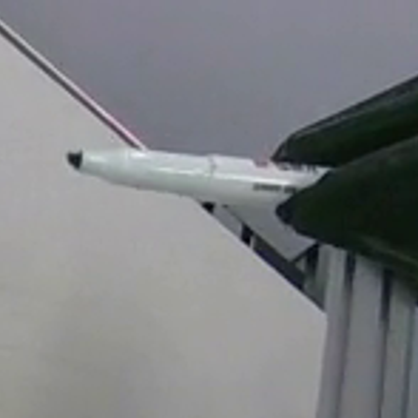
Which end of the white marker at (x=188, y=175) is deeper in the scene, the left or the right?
Right
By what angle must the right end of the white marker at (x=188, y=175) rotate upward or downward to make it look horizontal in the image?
Turn it up by 7°
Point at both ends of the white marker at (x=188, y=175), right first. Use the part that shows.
(x=316, y=191) and (x=68, y=159)
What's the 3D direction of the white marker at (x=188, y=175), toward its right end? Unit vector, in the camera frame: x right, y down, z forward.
(0.91, 0.20, 0.37)
